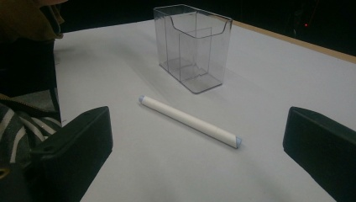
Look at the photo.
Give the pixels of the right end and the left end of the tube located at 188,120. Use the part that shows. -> 240,143 and 139,98
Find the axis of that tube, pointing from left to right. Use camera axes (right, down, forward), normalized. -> x=0.82, y=0.34, z=-0.46
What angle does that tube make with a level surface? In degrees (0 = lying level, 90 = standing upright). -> 0°
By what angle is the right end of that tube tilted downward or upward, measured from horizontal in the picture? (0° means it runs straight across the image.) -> Down by 24°
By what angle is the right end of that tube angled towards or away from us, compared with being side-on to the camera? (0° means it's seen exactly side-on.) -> Towards by 24°
